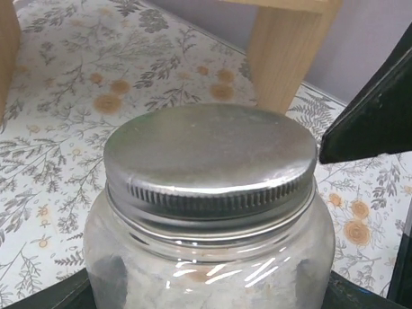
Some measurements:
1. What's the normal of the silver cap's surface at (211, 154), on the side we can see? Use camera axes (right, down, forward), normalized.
[-0.01, -0.90, -0.44]
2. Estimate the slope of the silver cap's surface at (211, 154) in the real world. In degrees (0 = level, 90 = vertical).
28 deg
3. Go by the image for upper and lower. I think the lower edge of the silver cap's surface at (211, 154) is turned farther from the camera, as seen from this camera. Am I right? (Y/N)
N
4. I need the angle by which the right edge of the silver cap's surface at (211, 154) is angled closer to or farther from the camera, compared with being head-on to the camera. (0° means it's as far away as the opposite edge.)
0 deg
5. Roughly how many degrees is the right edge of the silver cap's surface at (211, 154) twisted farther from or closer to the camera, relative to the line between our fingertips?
0 deg
